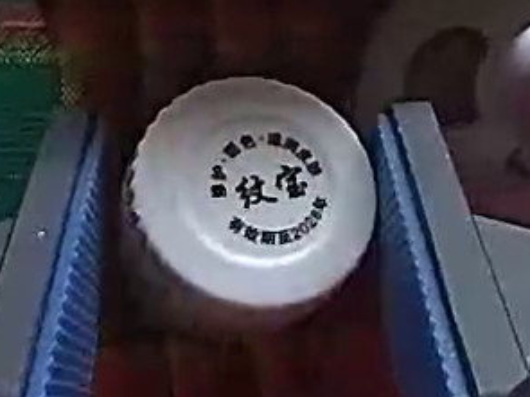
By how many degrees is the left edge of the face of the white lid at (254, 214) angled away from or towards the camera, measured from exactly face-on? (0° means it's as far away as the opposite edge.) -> 5° towards
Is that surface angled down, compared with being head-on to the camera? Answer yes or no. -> no
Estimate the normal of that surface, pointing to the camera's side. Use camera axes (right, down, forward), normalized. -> (0.09, -0.37, -0.92)
